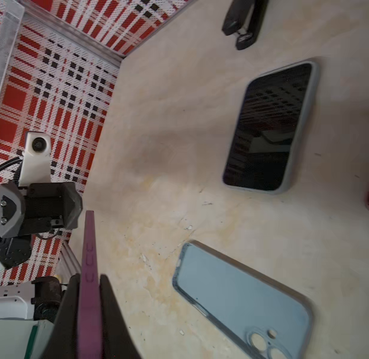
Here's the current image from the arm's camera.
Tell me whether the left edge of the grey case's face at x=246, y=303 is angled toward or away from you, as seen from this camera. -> away from me
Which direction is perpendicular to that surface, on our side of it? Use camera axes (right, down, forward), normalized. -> x=-0.65, y=-0.26, z=-0.71
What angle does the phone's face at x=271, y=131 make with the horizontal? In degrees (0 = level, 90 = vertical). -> 1 degree
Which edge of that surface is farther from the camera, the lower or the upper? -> the upper edge
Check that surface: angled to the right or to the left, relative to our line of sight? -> to the left
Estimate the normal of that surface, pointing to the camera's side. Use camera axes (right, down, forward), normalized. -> x=-0.66, y=-0.26, z=-0.70
